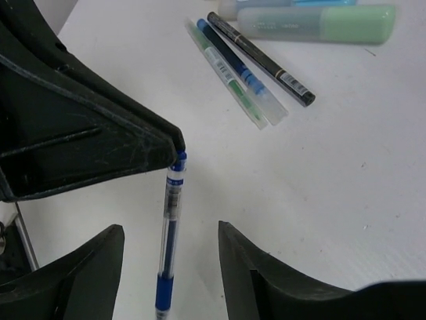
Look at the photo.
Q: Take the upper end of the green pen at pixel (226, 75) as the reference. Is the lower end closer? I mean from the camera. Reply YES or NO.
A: YES
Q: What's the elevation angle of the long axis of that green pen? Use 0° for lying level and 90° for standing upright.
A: 0 degrees.
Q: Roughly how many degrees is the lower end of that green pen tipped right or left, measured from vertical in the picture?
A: Right by 36 degrees.
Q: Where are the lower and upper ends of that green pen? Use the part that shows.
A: (264, 127) and (186, 20)
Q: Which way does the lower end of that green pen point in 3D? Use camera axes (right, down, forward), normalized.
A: [0.45, 0.77, -0.46]
